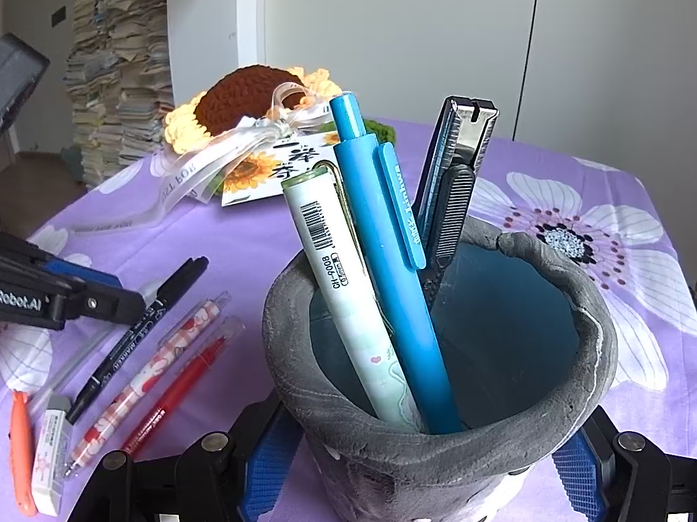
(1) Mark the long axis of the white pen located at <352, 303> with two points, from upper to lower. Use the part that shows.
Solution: <306, 166> and <406, 437>
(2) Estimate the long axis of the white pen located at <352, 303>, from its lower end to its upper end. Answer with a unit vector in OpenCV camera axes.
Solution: [-0.32, -0.93, -0.20]
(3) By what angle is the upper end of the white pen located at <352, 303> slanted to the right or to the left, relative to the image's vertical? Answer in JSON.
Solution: {"direction": "left", "degrees": 20}
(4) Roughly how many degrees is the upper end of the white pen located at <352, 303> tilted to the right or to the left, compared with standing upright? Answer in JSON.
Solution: {"direction": "left", "degrees": 18}
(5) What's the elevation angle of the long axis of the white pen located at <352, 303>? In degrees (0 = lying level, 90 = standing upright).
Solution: 60°.
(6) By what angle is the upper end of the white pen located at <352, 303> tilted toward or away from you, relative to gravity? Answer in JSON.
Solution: {"direction": "away", "degrees": 26}
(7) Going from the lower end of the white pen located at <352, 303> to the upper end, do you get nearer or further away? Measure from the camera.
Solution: Nearer.
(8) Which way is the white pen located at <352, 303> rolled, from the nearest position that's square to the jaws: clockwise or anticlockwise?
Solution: Anticlockwise.
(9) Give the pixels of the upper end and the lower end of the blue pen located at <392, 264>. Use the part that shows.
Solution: <346, 92> and <442, 435>
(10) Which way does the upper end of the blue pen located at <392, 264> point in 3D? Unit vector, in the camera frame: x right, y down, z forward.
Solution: [-0.29, -0.94, -0.18]
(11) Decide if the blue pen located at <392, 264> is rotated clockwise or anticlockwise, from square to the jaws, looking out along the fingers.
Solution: Anticlockwise.
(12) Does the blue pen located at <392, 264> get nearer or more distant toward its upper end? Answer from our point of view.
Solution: Nearer.
